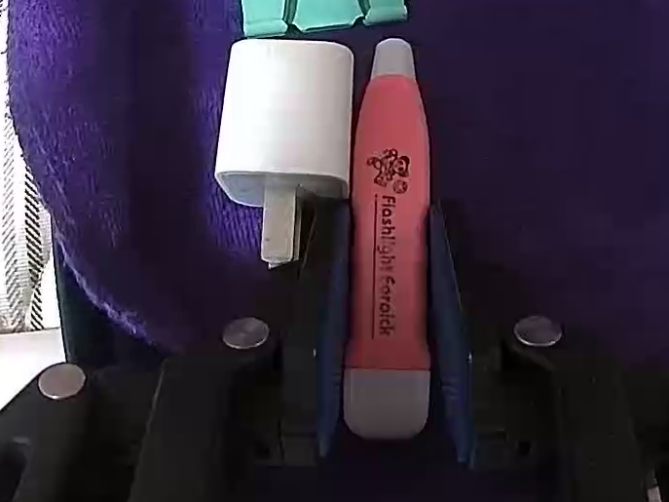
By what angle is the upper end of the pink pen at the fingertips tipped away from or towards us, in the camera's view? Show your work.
Ends: upper x=389, y=39; lower x=389, y=439
Axis, lower to upper (right, down, forward): [0.03, -0.98, 0.20]
Result: 14° away
